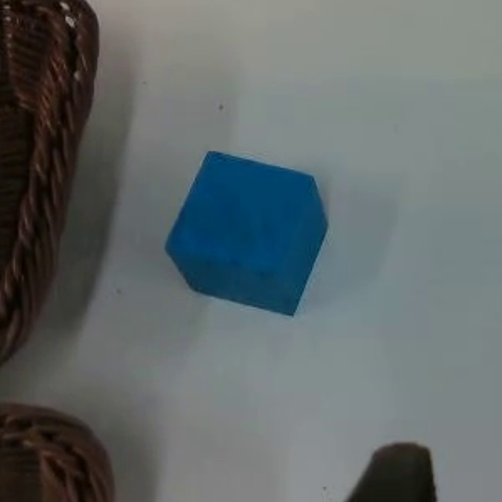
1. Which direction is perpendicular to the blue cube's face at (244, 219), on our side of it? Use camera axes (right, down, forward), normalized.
x=-0.17, y=-0.42, z=-0.89
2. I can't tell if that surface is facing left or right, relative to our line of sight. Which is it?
left
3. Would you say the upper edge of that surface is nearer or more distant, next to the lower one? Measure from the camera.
more distant
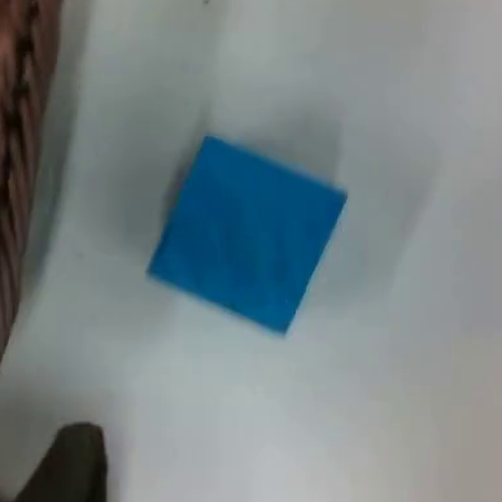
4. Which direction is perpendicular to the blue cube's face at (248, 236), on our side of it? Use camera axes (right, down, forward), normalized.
x=0.02, y=-0.01, z=-1.00
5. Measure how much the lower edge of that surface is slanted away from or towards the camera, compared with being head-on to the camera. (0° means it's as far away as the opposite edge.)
2° towards
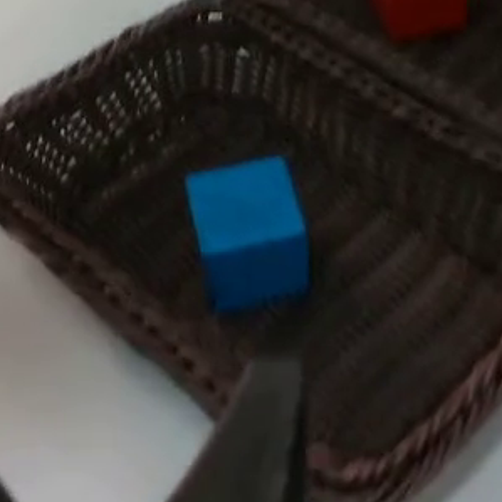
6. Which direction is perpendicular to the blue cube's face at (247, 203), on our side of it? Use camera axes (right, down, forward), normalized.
x=-0.06, y=-0.60, z=-0.80
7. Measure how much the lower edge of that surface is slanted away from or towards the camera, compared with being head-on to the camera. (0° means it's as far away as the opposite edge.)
40° towards
